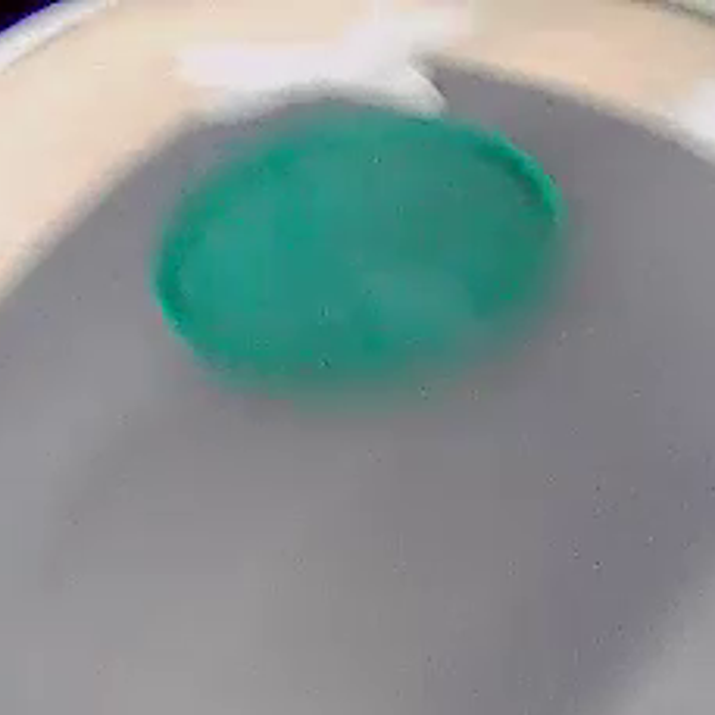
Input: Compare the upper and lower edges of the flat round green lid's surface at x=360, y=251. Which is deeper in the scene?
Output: The upper edge
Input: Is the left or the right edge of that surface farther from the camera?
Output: The left edge
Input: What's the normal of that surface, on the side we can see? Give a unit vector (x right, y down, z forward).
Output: (-0.13, -0.51, -0.85)
